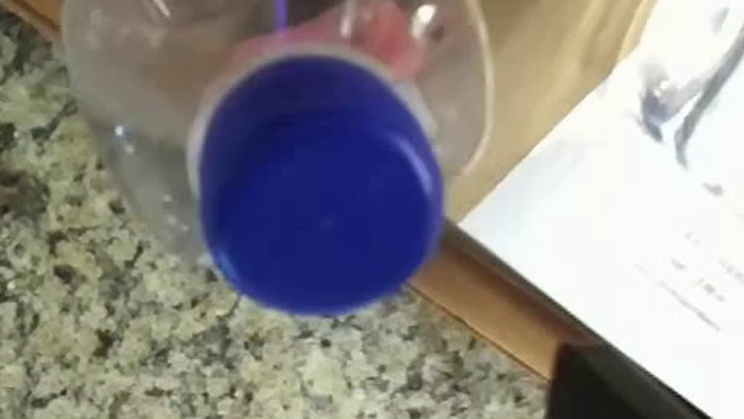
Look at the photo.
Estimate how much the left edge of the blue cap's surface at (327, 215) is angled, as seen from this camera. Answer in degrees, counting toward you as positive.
10

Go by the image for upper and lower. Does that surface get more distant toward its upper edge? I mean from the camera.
no

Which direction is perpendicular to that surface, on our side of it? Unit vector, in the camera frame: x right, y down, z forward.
[0.19, 0.39, -0.90]

